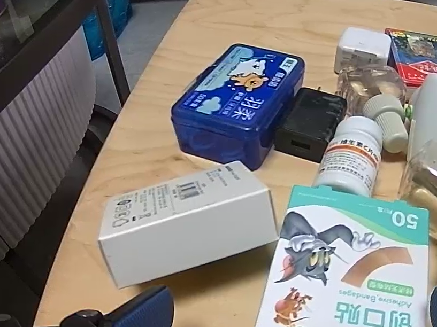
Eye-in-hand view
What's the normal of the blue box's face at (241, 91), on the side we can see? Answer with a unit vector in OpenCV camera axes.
(-0.09, -0.69, -0.72)
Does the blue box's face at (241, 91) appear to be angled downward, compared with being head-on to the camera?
Nope
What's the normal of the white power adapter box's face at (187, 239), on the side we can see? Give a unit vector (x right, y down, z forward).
(0.13, 0.20, -0.97)
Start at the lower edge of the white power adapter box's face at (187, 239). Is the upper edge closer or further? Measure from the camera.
Closer
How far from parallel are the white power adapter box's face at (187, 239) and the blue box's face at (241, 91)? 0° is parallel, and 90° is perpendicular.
57 degrees
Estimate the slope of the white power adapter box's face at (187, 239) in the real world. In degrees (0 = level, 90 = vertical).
56 degrees
